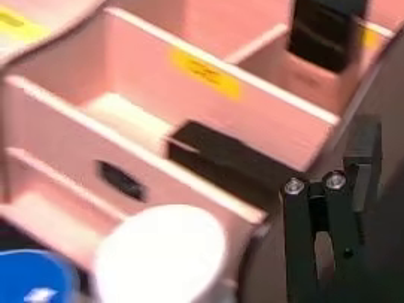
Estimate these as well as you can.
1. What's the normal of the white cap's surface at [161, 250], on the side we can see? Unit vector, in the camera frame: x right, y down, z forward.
(-0.03, -0.60, -0.80)
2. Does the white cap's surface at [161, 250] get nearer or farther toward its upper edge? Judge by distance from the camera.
Farther
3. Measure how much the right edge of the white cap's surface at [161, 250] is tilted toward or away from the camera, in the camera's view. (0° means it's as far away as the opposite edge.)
5 degrees toward the camera
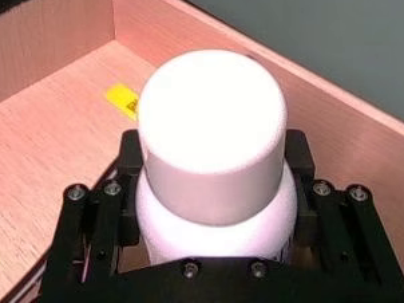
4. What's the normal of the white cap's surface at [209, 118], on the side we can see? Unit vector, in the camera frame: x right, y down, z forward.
(-0.07, -0.58, -0.81)
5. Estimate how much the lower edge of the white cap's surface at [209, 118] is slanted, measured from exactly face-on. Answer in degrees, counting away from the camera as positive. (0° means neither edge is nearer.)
-39
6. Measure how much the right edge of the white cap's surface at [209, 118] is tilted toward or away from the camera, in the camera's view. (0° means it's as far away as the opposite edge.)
5 degrees toward the camera
